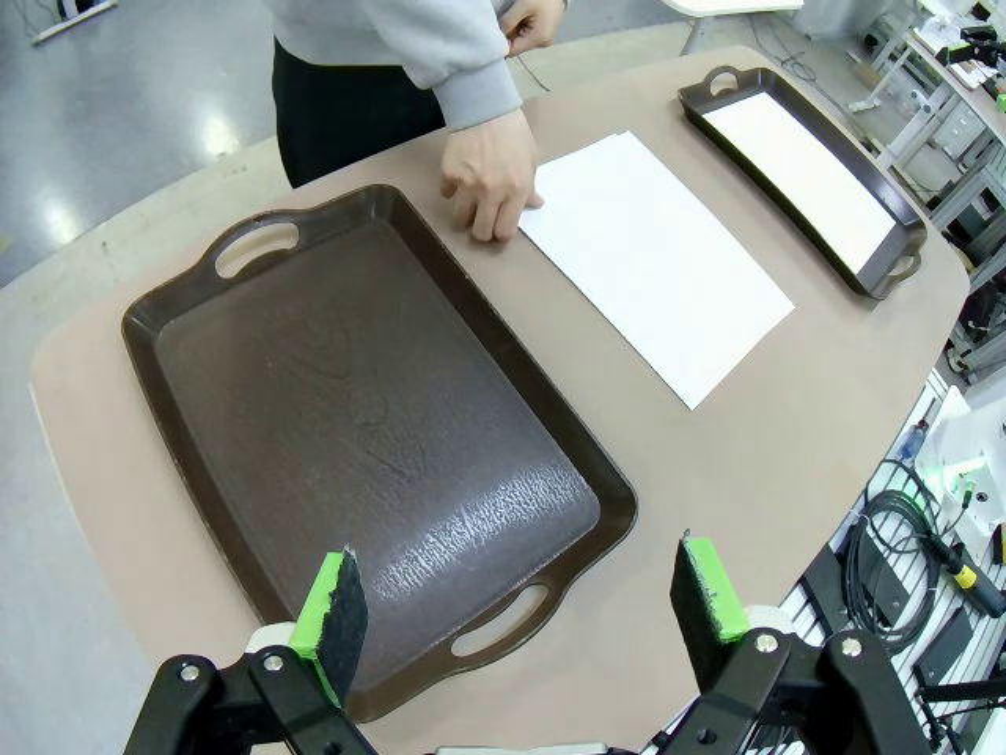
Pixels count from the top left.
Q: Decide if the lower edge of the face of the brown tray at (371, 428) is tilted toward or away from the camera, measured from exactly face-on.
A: toward
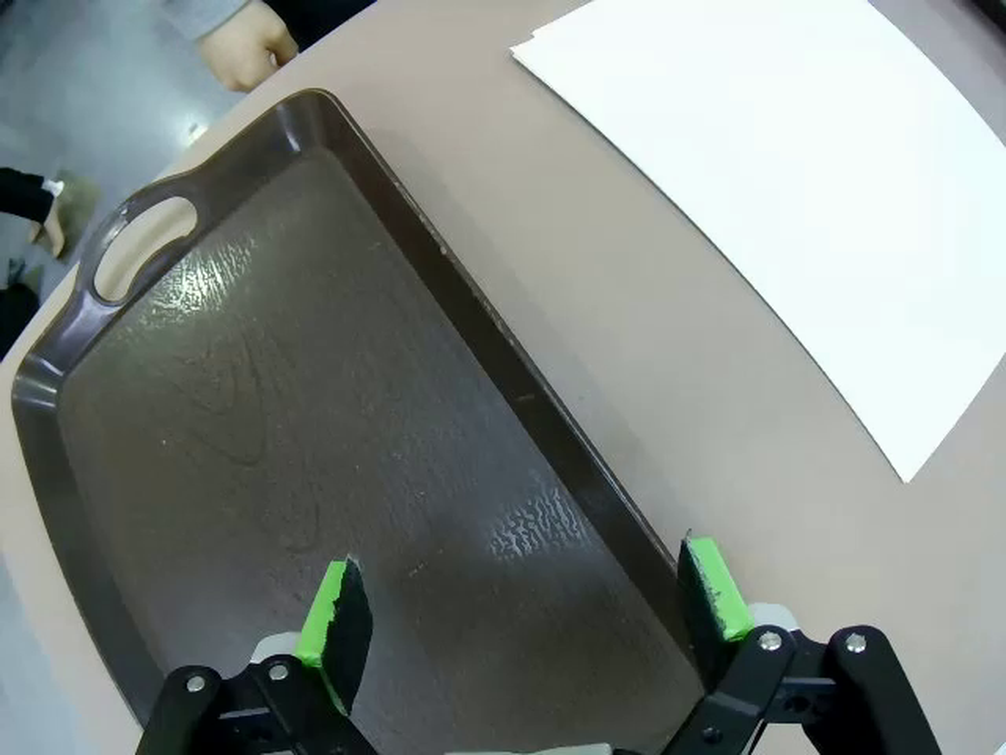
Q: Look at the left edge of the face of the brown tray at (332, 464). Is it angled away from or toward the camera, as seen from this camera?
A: away
